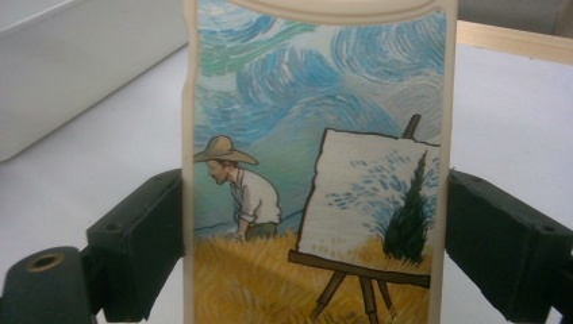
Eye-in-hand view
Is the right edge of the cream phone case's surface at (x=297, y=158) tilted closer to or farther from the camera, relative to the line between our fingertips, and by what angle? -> closer to the camera by 2 degrees
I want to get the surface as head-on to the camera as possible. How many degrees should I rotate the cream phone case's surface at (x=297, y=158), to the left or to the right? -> 0 degrees
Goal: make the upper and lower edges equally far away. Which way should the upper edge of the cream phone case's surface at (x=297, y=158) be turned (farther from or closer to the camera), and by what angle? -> turn it farther from the camera by 4 degrees
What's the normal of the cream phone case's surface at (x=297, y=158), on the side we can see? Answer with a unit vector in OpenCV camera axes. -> x=-0.03, y=0.08, z=-1.00
